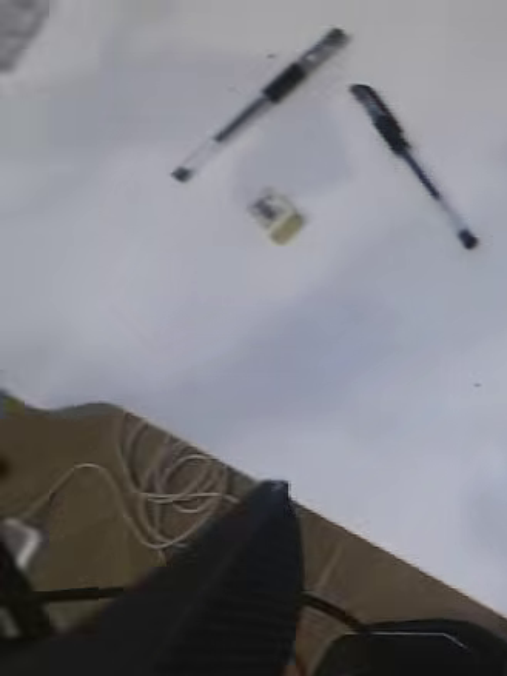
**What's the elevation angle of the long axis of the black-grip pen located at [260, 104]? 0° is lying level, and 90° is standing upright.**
3°

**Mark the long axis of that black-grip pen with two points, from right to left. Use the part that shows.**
[344, 31] and [175, 178]

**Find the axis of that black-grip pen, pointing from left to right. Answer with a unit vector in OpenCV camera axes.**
(0.72, -0.65, -0.24)

